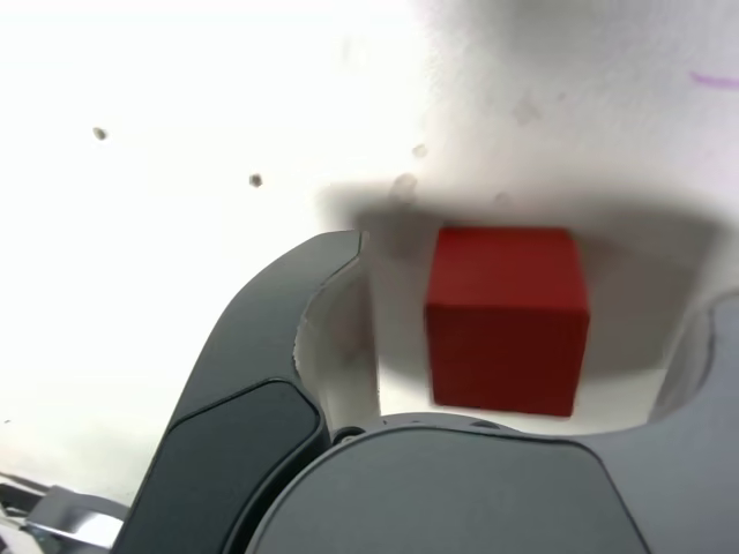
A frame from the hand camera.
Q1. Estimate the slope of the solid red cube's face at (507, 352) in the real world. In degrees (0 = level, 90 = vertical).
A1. 9 deg

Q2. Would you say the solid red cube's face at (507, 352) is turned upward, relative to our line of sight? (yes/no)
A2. No

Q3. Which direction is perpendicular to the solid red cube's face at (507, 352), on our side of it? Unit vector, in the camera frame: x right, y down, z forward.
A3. [-0.16, 0.47, -0.87]

